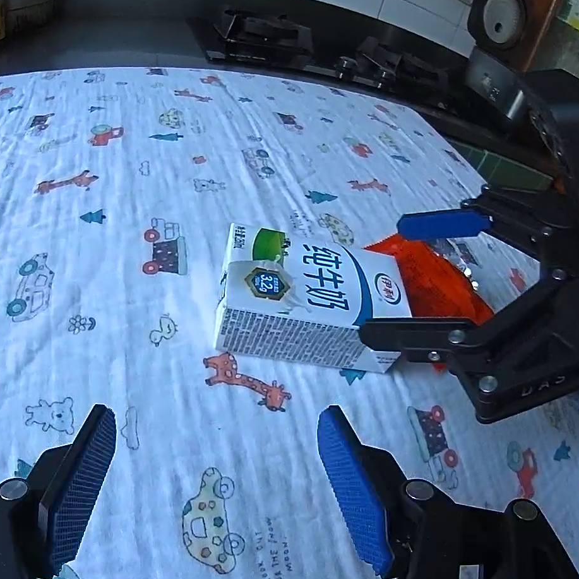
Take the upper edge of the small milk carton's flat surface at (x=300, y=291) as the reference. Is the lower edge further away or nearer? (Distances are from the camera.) Nearer
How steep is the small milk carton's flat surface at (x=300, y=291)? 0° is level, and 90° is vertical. 0°
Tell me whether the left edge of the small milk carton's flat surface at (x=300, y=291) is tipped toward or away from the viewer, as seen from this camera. Toward the viewer
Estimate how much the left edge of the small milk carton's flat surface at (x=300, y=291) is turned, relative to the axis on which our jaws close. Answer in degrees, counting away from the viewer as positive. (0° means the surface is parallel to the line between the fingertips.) -8
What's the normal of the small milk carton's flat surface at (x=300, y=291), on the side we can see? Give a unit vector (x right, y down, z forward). x=0.29, y=-0.65, z=-0.71
